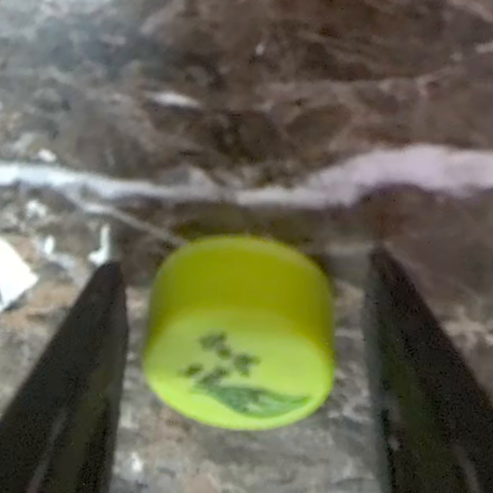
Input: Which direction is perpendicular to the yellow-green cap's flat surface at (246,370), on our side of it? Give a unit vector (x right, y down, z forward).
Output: x=-0.04, y=0.75, z=-0.67
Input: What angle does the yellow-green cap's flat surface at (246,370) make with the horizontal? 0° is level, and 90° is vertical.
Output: 5 degrees
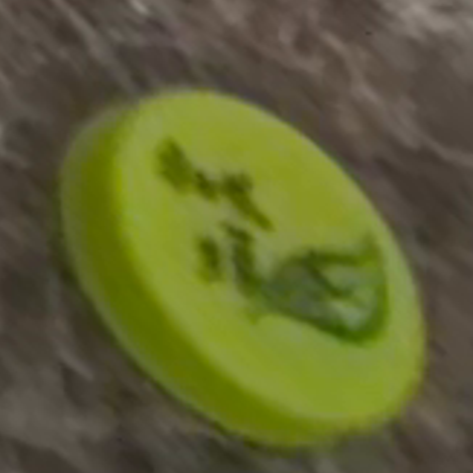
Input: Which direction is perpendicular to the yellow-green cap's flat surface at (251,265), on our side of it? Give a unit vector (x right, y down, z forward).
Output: x=0.48, y=-0.24, z=-0.85
